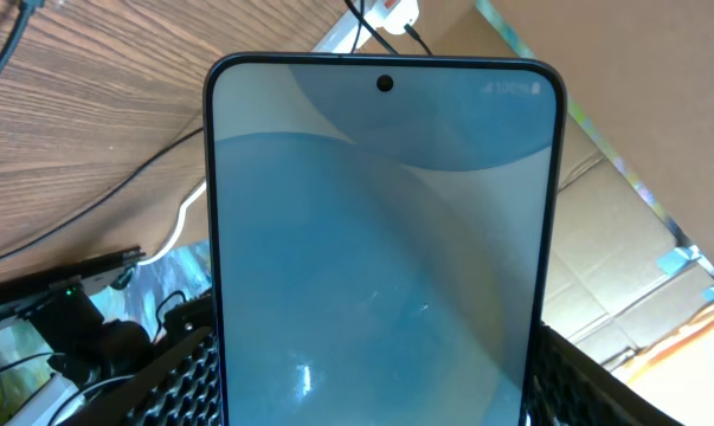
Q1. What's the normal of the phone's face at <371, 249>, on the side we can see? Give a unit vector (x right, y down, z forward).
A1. x=-0.04, y=0.21, z=-0.98

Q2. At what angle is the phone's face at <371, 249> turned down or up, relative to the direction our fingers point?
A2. 14° up.

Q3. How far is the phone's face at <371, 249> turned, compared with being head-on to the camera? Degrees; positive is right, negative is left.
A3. 0

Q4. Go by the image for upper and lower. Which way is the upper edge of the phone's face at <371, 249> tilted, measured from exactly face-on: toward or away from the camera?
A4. Toward.

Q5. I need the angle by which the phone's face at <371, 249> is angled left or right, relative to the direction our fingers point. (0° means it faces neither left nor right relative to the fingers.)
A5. 1° left.

